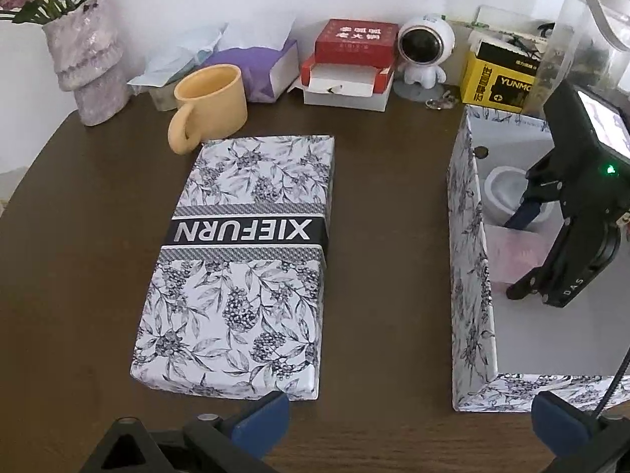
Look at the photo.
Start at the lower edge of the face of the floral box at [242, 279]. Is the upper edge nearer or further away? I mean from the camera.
Further away
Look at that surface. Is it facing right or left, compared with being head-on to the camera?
Left
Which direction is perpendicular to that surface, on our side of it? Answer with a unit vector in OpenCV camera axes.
(-0.08, -0.60, -0.79)
